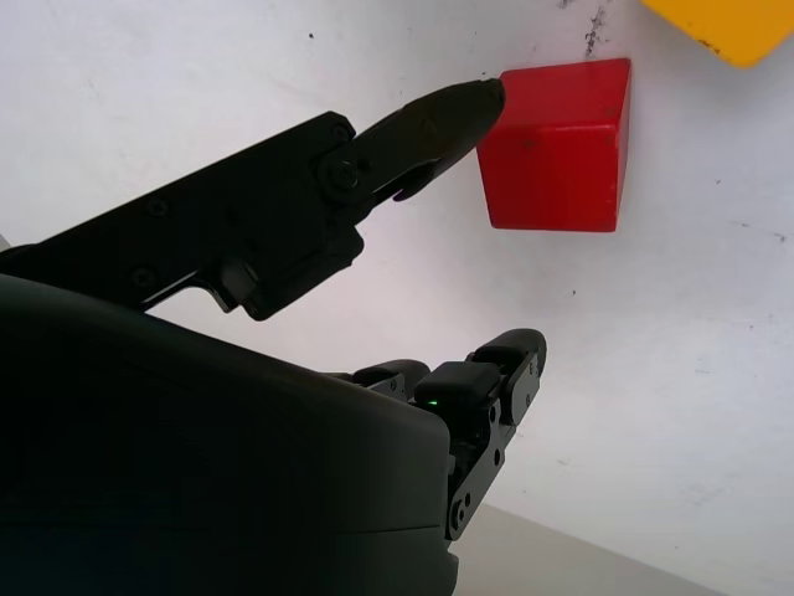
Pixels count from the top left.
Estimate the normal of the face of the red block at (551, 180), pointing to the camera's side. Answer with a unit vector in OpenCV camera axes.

(-0.38, 0.74, -0.55)

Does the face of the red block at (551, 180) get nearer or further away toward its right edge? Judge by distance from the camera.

Nearer.

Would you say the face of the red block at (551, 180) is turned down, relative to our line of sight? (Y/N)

Y

